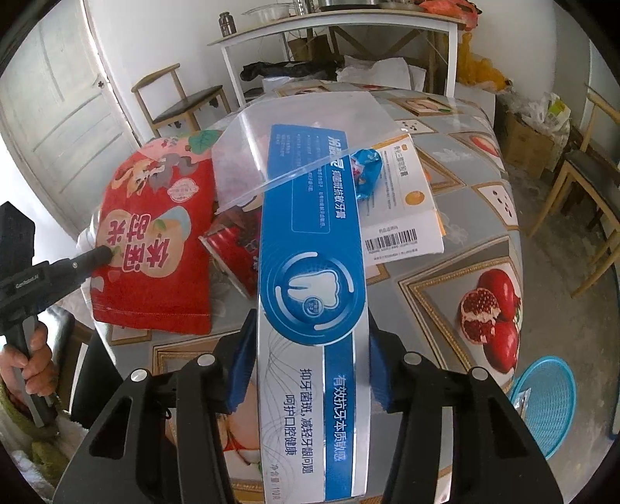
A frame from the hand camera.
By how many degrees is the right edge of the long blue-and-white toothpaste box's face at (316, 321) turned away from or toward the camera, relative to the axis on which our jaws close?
Away from the camera by 5°

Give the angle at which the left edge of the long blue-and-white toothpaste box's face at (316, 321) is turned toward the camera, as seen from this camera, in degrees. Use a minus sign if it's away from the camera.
7

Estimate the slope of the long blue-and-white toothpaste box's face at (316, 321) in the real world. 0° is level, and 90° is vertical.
24°

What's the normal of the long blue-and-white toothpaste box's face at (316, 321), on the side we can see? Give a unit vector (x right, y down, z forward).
[0.10, -0.35, -0.93]

